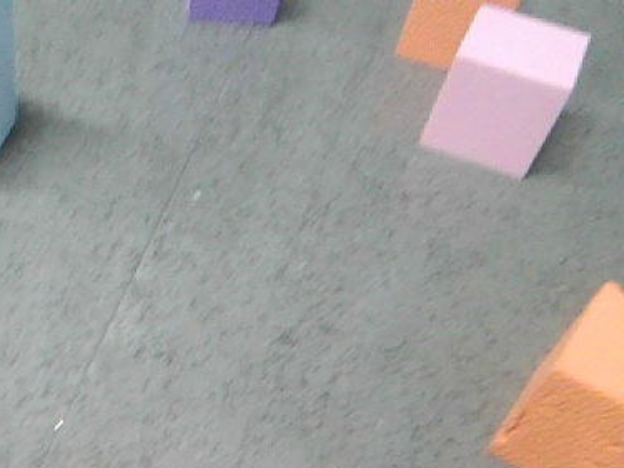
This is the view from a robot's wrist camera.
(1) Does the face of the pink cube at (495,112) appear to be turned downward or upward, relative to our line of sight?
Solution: Down
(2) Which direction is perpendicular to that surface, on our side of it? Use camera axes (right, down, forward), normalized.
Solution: x=-0.34, y=0.59, z=-0.73
